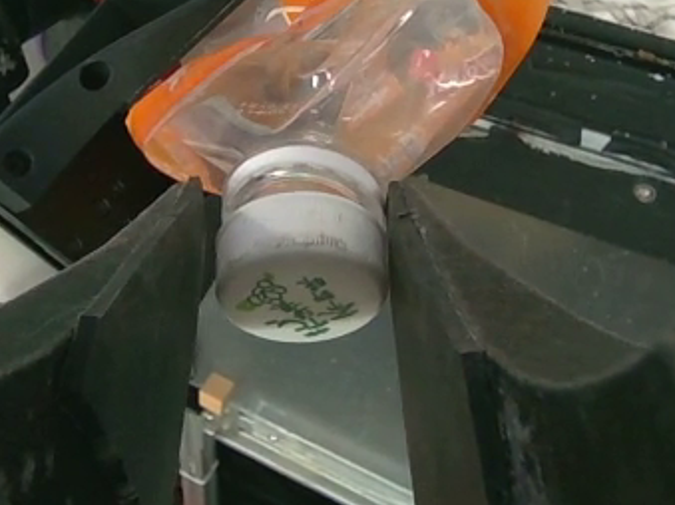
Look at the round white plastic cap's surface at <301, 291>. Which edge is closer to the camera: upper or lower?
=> Upper
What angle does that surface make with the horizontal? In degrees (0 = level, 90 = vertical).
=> 27 degrees
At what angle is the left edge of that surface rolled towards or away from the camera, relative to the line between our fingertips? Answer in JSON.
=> {"direction": "none", "degrees": 0}
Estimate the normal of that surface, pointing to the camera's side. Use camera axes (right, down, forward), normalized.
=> (0.02, 0.64, -0.77)
